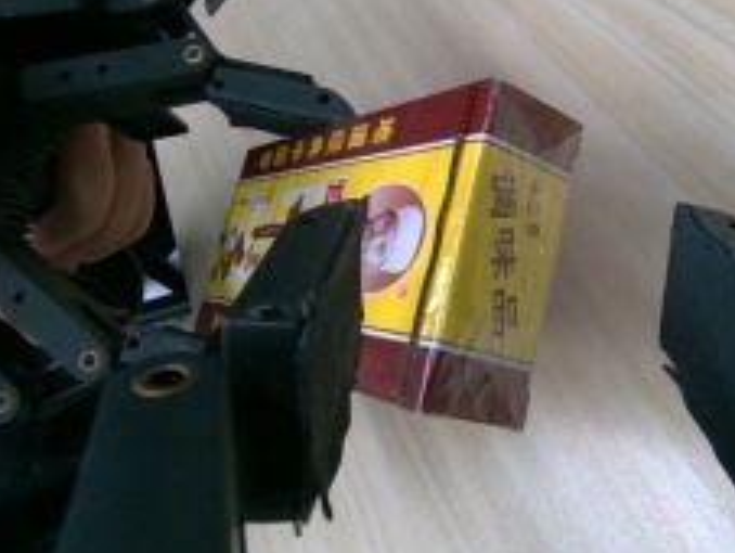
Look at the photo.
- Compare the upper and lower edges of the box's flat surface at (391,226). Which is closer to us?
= the lower edge
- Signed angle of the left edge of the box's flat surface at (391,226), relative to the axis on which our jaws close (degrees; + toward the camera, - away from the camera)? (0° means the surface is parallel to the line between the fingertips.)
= -50
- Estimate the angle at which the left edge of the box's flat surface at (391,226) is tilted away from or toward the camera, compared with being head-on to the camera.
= away from the camera by 57°
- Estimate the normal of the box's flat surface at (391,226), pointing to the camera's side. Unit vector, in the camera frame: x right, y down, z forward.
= [-0.82, -0.27, -0.51]
